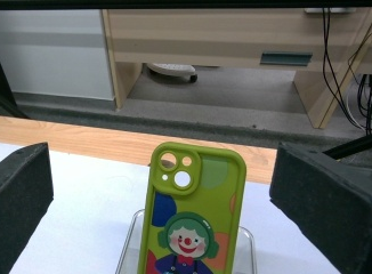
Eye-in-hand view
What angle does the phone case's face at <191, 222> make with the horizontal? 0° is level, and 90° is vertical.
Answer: 50 degrees
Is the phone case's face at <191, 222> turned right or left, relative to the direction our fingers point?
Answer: left
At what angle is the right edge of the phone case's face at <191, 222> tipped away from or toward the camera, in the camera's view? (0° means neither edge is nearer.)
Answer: toward by 2 degrees
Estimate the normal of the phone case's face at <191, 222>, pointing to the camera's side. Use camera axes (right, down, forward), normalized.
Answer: (-0.04, -0.04, -1.00)
